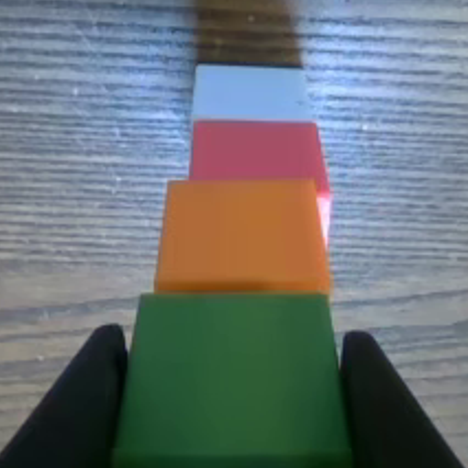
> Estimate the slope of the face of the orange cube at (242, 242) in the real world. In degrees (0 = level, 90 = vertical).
85 deg
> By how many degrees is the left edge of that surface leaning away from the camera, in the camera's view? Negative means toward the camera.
2
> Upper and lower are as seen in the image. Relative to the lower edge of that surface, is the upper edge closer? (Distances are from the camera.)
No
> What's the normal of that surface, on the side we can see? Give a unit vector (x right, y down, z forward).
(-0.03, -0.74, -0.67)
